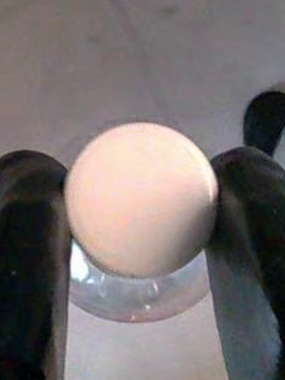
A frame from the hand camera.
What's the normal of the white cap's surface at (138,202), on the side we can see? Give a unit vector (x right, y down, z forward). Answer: x=0.03, y=-0.12, z=-0.99
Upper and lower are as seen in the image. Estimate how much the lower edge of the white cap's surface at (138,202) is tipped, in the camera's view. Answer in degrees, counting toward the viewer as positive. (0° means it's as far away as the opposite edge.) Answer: 6
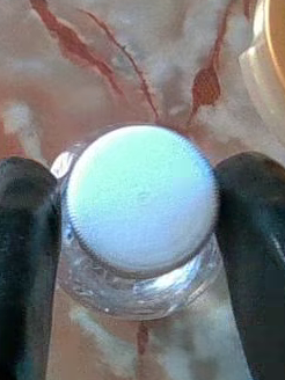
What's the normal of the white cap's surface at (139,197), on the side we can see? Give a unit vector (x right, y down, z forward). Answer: x=0.16, y=-0.25, z=-0.95
